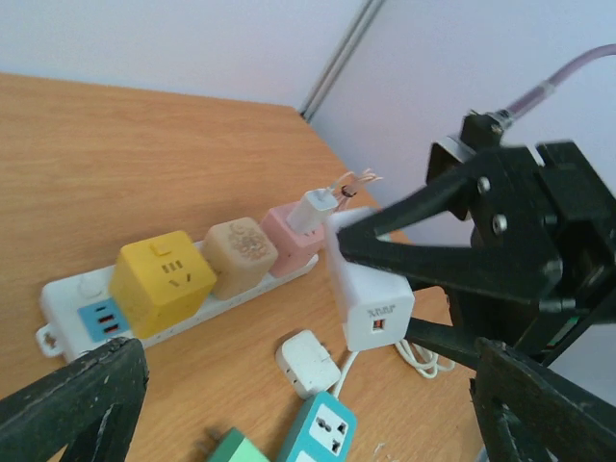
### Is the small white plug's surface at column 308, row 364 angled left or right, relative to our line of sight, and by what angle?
34° right

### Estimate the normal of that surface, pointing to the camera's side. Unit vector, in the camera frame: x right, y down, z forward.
[0.51, -0.65, -0.56]

